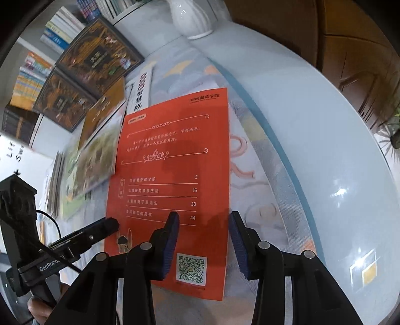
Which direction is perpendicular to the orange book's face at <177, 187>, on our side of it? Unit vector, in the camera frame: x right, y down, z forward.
[-0.35, -0.35, -0.87]

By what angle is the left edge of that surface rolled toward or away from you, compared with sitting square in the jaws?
20 degrees away

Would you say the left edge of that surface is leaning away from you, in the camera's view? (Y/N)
Y

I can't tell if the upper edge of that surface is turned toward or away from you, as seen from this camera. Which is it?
Away

